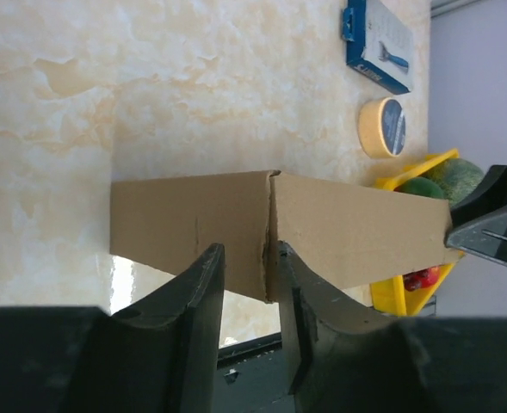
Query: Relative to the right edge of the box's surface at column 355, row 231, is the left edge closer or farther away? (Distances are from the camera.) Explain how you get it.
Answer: Normal (right, down, forward): (0.71, -0.06, -0.70)
Result: Closer
